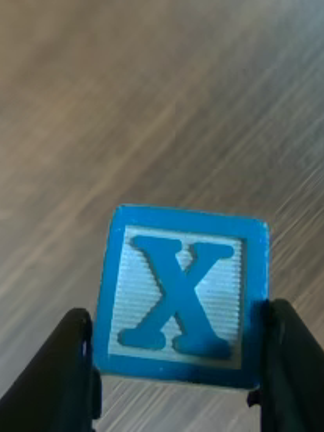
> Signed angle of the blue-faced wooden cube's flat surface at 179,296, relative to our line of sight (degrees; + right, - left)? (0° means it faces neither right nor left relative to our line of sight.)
-2
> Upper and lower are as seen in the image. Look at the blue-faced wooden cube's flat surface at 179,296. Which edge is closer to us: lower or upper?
the lower edge
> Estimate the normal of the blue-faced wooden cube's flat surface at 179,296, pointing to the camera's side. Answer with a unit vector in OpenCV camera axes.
[-0.06, -0.30, -0.95]
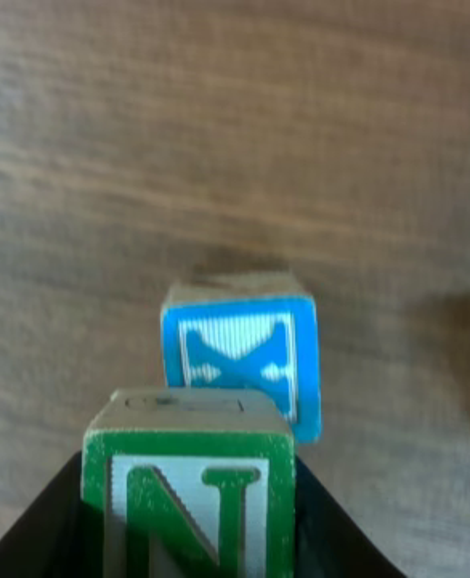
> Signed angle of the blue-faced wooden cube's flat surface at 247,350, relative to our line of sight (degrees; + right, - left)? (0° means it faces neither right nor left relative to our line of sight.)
5
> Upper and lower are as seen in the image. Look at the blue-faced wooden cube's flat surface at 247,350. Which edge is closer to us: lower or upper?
the upper edge
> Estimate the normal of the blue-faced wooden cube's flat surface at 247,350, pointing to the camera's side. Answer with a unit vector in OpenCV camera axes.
[0.05, 0.16, -0.99]
